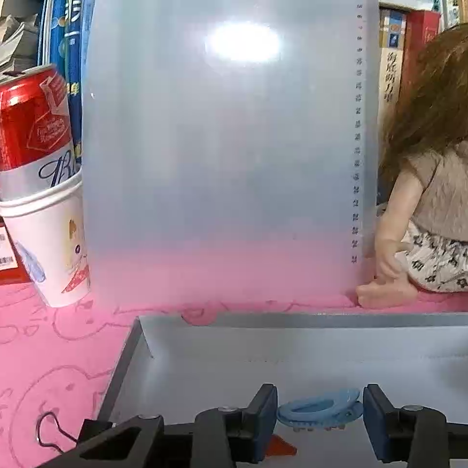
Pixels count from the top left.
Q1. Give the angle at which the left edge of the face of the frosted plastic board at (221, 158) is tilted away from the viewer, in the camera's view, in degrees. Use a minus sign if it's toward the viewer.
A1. 5

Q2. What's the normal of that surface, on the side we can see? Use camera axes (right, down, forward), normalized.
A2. x=-0.05, y=0.13, z=-0.99

